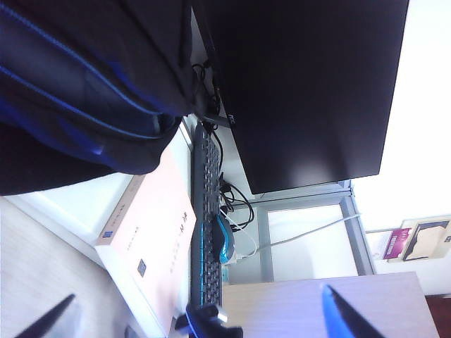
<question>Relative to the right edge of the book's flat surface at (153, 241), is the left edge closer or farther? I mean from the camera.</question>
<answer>closer</answer>
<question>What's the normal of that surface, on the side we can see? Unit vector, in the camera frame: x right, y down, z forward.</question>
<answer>[0.97, -0.13, -0.20]</answer>
